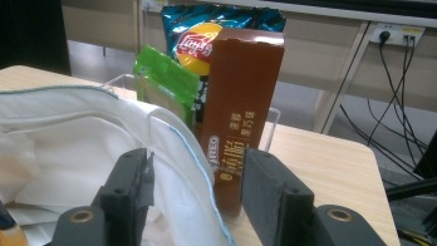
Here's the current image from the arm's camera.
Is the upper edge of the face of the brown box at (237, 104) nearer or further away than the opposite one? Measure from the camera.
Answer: nearer
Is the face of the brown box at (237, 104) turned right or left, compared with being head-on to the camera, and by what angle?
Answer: 7 deg left
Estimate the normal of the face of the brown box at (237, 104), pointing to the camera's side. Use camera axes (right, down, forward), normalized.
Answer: [-0.17, 0.47, -0.87]
